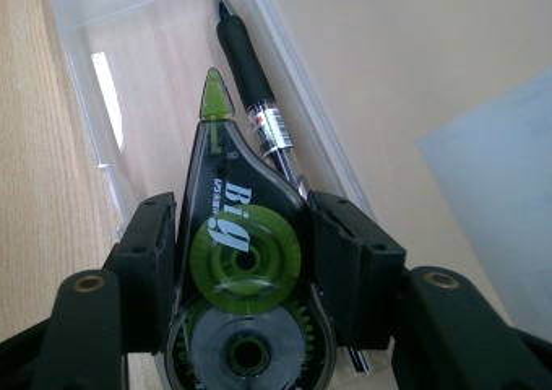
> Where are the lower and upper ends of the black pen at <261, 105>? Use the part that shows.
<299, 199> and <218, 2>
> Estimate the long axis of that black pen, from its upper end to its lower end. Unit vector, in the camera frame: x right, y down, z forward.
(0.36, 0.92, -0.15)
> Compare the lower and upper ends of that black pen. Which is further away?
the upper end
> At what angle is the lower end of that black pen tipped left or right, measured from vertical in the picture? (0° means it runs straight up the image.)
right by 22 degrees
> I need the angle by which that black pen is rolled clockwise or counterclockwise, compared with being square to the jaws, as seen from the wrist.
counterclockwise by 22 degrees
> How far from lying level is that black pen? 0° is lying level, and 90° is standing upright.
1 degree
